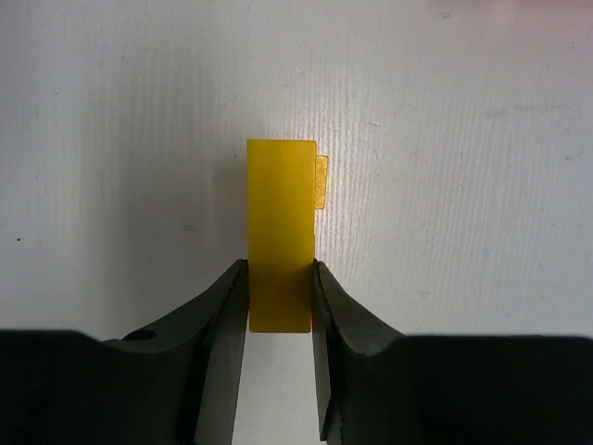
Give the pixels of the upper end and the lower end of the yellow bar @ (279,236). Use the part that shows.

(280,140) and (279,332)

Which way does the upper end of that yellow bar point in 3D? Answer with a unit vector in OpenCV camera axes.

(0.02, -0.99, -0.16)

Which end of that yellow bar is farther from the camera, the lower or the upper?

lower

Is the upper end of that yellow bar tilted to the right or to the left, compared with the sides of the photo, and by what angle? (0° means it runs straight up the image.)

0°

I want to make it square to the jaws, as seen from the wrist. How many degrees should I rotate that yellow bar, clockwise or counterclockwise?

turn it 1° CCW

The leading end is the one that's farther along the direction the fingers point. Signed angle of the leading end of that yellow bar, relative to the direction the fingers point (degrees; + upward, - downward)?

49

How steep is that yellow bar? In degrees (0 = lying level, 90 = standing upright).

1°

